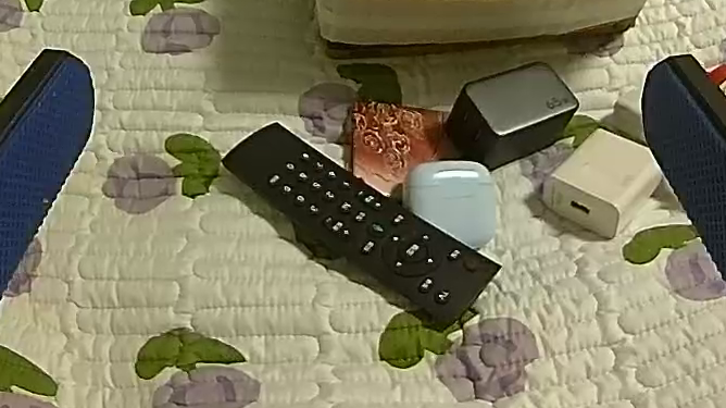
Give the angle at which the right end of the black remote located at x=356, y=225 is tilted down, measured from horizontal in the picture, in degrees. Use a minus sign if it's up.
36
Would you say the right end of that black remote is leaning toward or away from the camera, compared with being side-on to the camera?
Toward the camera.
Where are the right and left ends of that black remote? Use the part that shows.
x=476, y=305 and x=241, y=136
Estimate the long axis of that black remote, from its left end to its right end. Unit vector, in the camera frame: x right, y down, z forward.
x=0.74, y=0.55, z=-0.38
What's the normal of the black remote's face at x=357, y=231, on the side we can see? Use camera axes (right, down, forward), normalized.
x=0.00, y=-0.57, z=-0.82
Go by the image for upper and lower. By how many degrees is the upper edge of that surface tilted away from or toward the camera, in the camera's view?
32 degrees away from the camera.
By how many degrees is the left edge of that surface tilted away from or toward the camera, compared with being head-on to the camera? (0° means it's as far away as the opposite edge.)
0 degrees.
